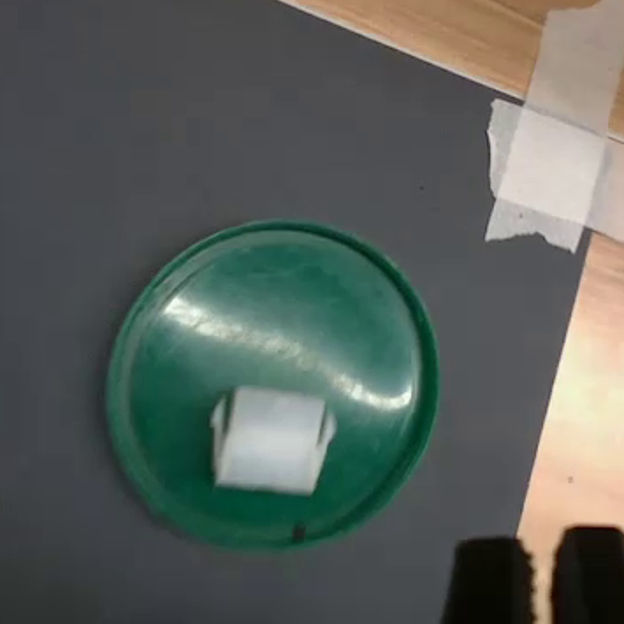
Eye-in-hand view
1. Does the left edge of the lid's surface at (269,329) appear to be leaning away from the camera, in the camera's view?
No.
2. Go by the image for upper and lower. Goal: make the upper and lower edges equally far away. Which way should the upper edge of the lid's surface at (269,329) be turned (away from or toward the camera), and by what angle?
Turn it toward the camera by 2 degrees.
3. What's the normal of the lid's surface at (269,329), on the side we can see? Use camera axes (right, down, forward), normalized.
x=0.21, y=-0.06, z=-0.98
